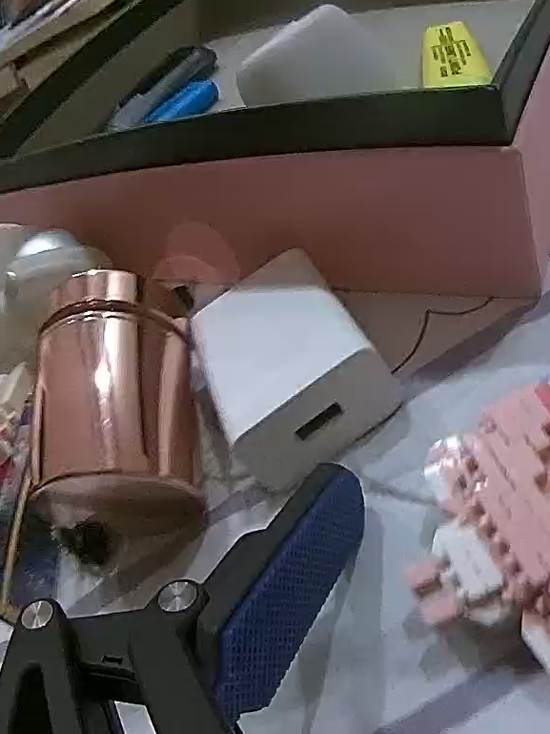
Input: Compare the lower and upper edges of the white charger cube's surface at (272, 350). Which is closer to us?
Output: The lower edge
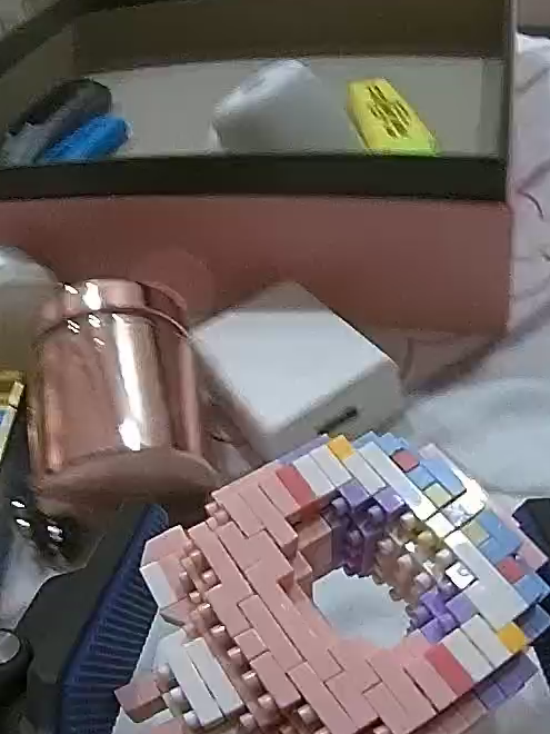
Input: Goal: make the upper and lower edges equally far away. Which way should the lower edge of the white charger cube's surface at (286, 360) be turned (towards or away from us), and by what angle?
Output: Turn it away from us by 47 deg
